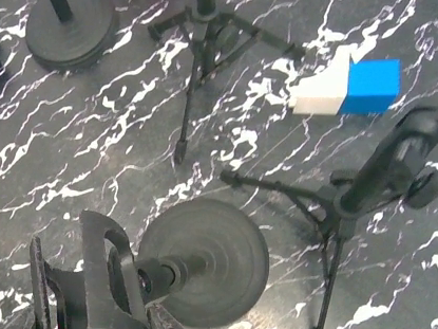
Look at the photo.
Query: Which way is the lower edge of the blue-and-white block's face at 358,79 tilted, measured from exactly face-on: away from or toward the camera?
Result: Toward.
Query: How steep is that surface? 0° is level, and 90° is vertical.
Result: 2 deg.
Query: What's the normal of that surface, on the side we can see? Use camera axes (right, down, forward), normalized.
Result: x=-0.03, y=-0.39, z=-0.92
